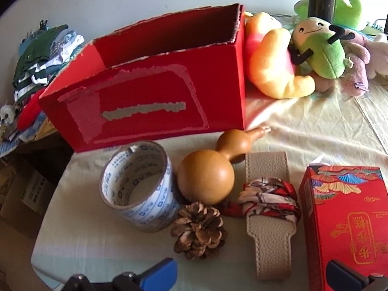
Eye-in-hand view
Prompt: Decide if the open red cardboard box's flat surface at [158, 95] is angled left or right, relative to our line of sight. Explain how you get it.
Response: Normal (right, down, forward): [-0.13, 0.75, -0.64]
Result: left

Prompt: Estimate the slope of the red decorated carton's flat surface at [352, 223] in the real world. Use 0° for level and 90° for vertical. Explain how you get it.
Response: Normal (right, down, forward): [-0.24, -0.67, -0.70]
Up: [-0.25, -0.66, -0.71]
Result: 1 degree

